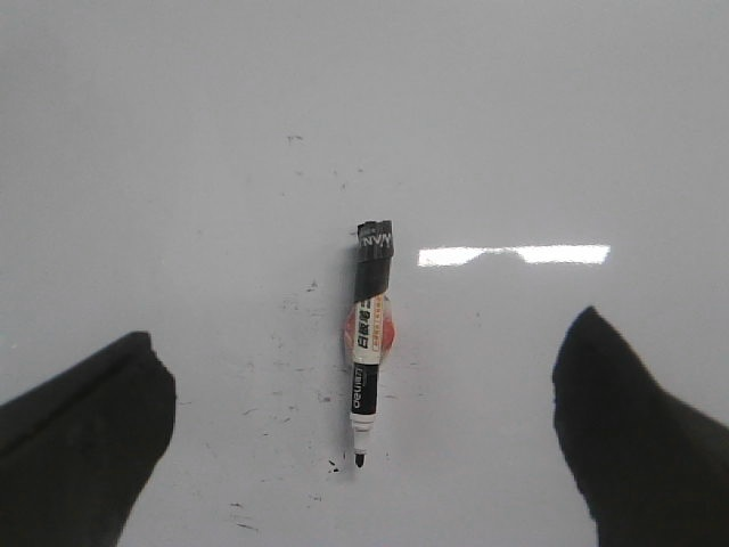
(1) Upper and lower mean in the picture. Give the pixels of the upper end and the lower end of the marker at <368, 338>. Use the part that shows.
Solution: <375, 220> and <360, 466>
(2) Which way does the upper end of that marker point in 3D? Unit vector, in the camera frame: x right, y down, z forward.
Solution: [0.06, -1.00, -0.05]
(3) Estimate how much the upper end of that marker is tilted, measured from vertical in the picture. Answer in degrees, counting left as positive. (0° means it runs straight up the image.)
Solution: -4
